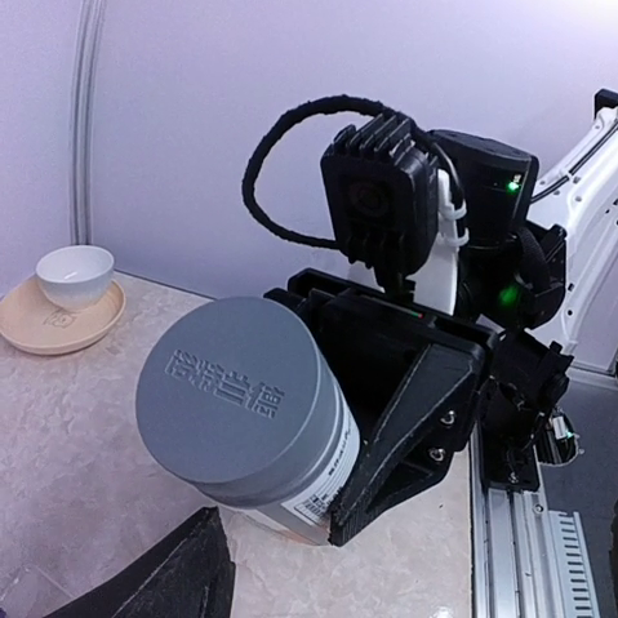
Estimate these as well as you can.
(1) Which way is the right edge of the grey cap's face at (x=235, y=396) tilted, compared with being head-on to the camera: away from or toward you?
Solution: Toward me
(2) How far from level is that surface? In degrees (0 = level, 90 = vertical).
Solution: 35°
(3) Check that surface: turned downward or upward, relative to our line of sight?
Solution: Upward
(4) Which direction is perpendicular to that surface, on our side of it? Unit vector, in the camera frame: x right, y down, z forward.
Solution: [-0.27, -0.50, -0.82]
